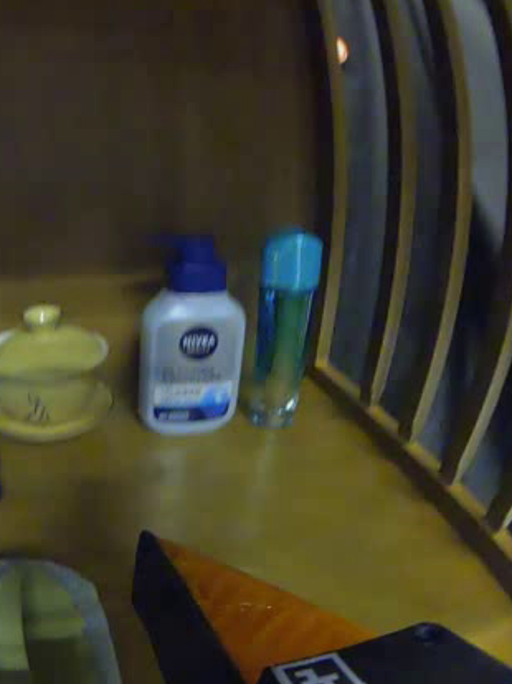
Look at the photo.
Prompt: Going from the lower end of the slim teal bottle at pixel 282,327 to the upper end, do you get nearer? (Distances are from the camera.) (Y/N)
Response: Y

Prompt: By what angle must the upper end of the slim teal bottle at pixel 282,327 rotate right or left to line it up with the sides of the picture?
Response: Turn it 9° left

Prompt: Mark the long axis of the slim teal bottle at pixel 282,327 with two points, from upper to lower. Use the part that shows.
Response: 294,228 and 262,425

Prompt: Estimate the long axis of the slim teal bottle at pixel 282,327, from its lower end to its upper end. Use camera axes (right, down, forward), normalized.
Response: (0.12, -0.89, -0.44)

